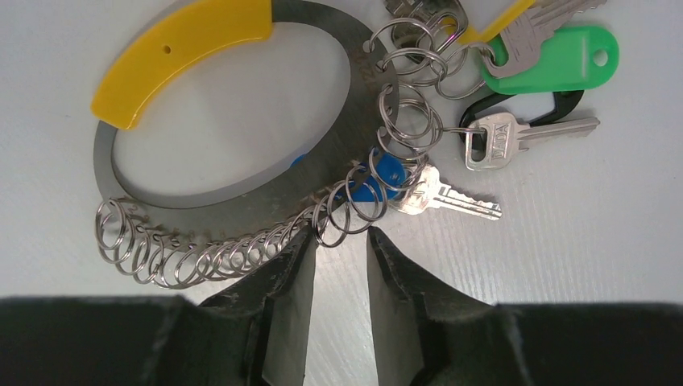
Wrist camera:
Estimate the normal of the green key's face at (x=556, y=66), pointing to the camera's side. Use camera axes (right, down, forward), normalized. [-0.18, 0.34, -0.92]
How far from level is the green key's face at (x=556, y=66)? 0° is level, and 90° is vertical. 11°
